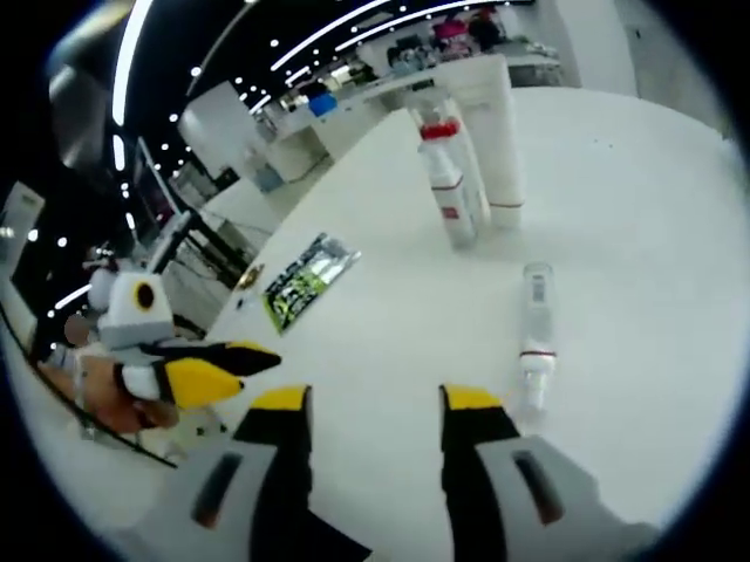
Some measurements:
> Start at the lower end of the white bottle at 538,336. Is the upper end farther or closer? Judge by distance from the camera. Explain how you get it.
Ends: upper 533,263; lower 533,409
Axis, lower to upper (right, down, forward): x=0.28, y=-0.82, z=0.50
Result: Farther
